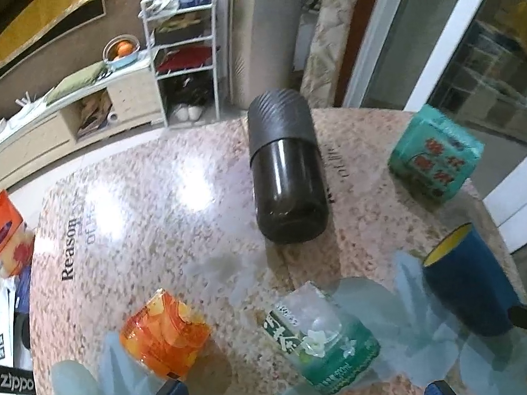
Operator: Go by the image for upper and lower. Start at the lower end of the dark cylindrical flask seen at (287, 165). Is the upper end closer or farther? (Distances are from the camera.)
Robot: farther
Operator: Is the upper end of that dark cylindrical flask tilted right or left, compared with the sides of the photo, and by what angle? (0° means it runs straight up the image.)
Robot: 9 deg left
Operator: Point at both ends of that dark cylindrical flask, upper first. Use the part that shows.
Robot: (275, 89) and (299, 243)
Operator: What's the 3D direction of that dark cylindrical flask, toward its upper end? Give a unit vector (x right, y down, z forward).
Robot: x=-0.10, y=-0.86, z=0.49
